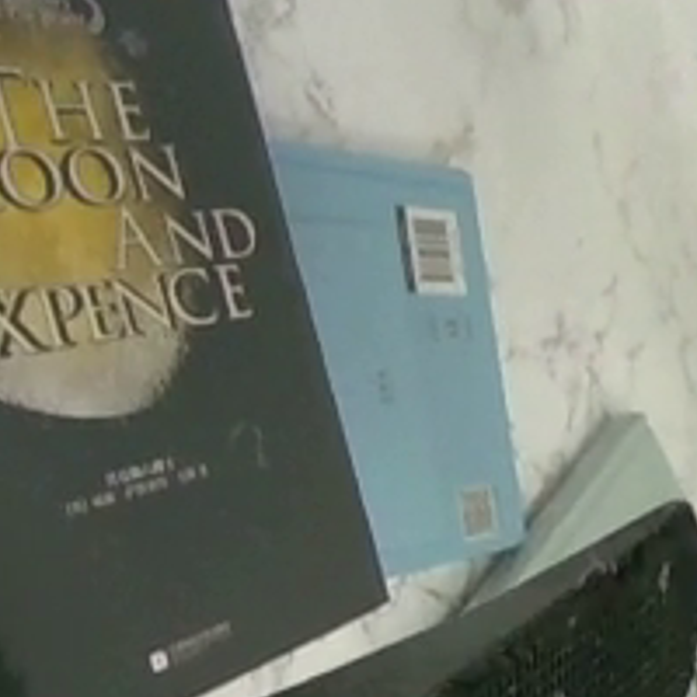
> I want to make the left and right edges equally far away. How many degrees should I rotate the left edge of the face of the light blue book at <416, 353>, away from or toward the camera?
Turn it away from the camera by 52 degrees.
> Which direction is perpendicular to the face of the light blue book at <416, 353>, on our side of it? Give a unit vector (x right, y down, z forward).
(0.76, -0.15, -0.64)
